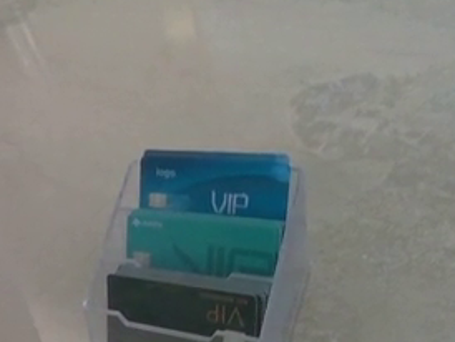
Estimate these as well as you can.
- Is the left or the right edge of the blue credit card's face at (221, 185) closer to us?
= right
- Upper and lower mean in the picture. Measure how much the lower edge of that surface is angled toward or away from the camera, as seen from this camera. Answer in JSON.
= {"direction": "toward", "degrees": 3}
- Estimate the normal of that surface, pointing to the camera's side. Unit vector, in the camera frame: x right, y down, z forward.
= [-0.30, -0.07, -0.95]
